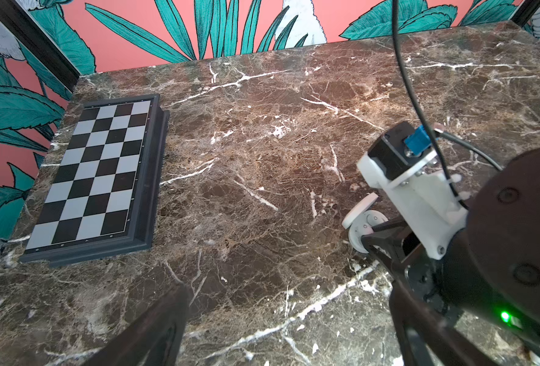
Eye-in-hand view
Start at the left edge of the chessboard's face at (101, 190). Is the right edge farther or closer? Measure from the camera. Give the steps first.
Normal (right, down, forward): [-0.07, -0.48, -0.87]
Result: closer
